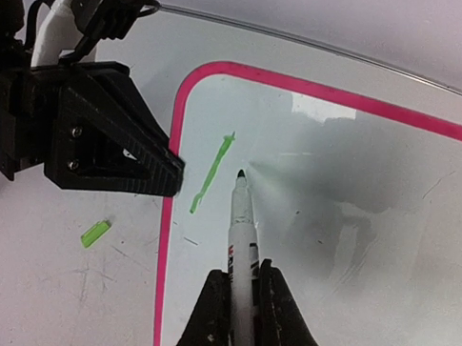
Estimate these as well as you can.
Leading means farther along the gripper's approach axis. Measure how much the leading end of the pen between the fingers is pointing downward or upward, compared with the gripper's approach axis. down by 6 degrees
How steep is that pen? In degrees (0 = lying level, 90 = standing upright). 28 degrees
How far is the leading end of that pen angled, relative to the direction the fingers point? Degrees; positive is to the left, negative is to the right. 0
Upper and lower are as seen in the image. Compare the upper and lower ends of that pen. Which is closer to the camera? lower
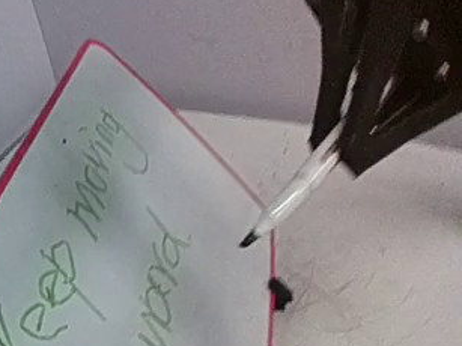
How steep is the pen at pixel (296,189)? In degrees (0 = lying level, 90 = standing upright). 18 degrees
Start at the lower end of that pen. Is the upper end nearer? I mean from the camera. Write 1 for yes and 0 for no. 0
